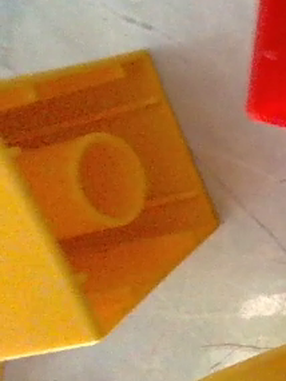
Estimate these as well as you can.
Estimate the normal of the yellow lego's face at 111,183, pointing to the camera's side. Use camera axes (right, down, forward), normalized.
(0.74, -0.20, -0.64)

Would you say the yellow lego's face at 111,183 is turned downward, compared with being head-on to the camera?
no

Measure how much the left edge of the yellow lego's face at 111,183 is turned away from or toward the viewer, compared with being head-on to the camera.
46 deg toward

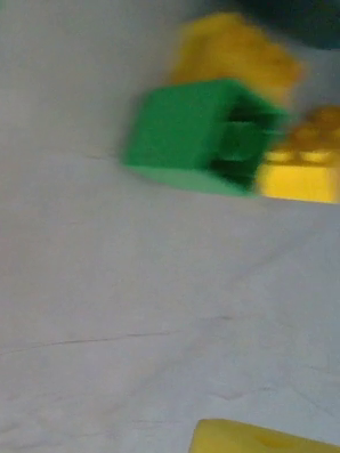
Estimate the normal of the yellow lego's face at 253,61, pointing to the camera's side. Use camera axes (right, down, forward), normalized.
(0.68, 0.20, -0.71)

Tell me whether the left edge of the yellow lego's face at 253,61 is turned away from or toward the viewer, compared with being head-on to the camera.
toward

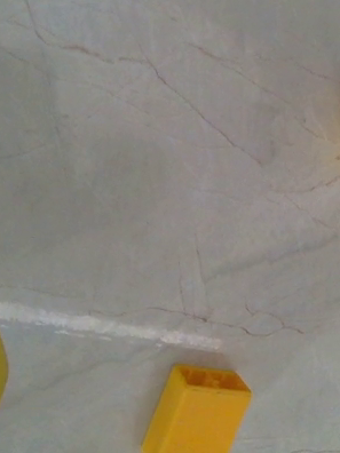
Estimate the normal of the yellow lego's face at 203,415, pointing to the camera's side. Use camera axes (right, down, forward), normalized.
(0.30, 0.27, -0.91)

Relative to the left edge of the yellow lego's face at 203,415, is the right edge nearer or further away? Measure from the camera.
further away

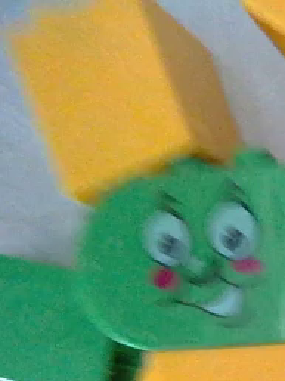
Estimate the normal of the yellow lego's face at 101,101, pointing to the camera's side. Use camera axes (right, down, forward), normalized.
(-0.55, -0.20, -0.81)

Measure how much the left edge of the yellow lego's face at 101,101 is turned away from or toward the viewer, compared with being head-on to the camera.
37 deg away

